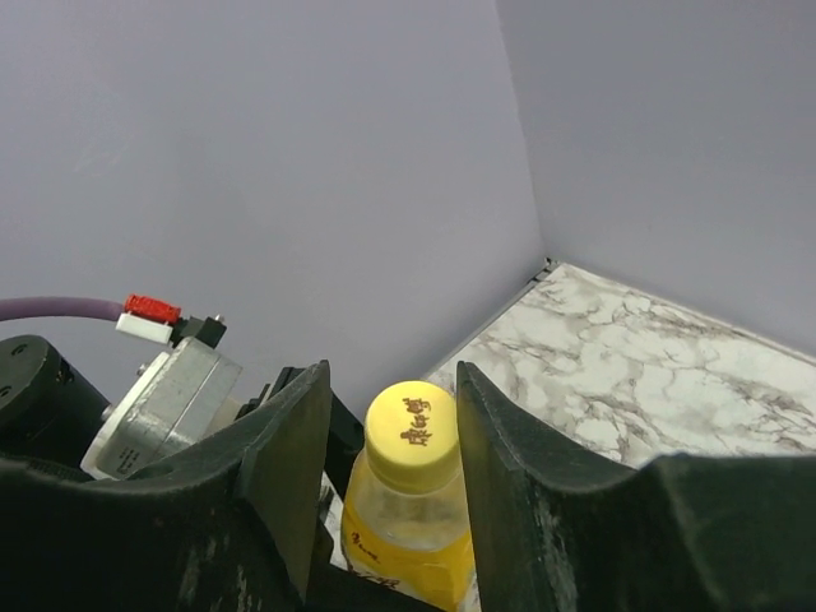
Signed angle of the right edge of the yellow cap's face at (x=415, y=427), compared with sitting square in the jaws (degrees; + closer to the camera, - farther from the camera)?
-1
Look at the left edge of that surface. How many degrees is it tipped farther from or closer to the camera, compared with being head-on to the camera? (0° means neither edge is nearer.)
0°
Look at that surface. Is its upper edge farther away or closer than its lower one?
Farther away
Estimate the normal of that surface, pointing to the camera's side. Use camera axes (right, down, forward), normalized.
[-0.01, -0.67, -0.74]
